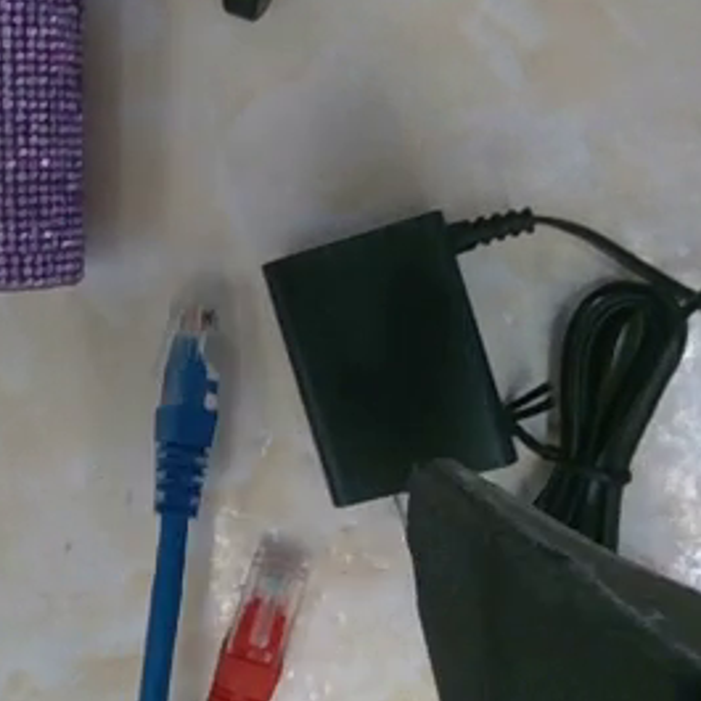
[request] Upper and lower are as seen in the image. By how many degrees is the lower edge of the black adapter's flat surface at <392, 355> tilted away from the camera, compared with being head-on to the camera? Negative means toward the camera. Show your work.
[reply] Normal (right, down, forward): x=-0.03, y=0.13, z=-0.99
Result: 8
